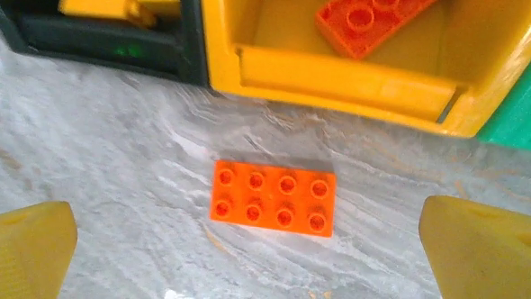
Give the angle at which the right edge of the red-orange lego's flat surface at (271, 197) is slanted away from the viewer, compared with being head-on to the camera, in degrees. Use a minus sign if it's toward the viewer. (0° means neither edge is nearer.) -5
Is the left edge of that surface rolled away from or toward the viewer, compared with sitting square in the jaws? Away.
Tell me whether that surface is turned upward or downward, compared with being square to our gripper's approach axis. Up.
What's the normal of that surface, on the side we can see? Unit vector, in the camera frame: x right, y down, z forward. (-0.11, -0.01, -0.99)
